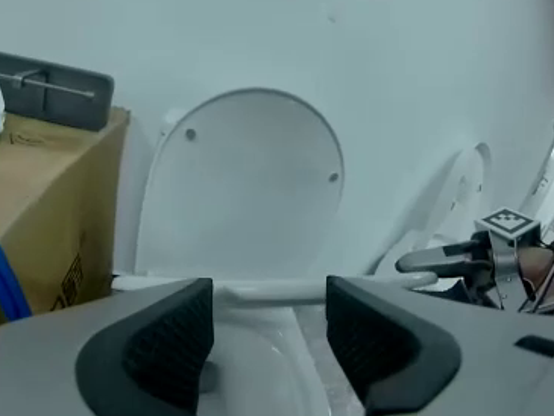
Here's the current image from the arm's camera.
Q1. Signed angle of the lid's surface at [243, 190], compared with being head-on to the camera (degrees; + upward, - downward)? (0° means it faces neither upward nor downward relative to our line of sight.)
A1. -25

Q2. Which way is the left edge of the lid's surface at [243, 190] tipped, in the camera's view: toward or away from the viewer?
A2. toward the viewer

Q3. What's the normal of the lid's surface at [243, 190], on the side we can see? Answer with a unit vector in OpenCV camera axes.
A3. x=0.32, y=0.47, z=-0.82

